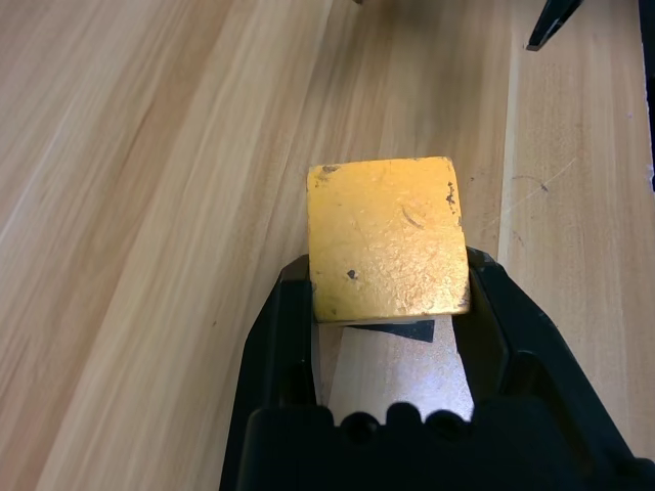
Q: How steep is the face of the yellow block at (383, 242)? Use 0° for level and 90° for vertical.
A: 7°
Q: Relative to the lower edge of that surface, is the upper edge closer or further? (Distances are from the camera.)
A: further
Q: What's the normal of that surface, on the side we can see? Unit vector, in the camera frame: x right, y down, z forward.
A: x=-0.17, y=-0.36, z=-0.92
